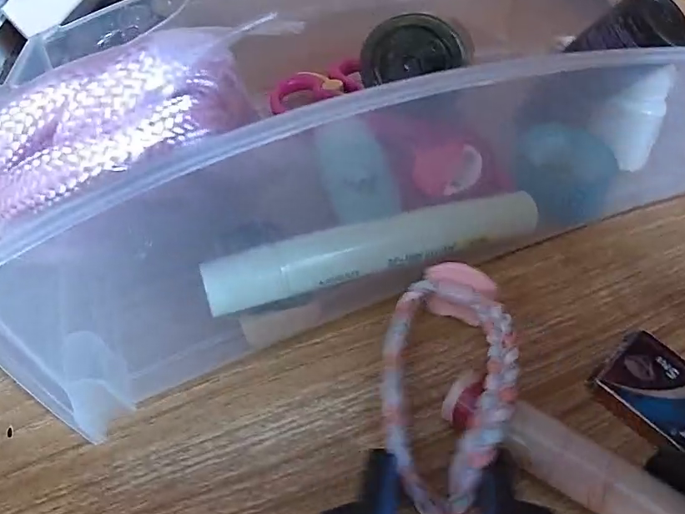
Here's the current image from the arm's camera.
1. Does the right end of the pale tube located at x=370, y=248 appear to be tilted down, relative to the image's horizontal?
no
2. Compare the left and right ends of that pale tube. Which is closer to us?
the left end
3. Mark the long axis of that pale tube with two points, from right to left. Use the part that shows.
x=537, y=211 and x=205, y=294
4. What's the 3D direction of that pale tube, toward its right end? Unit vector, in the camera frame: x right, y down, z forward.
[0.93, -0.24, 0.29]
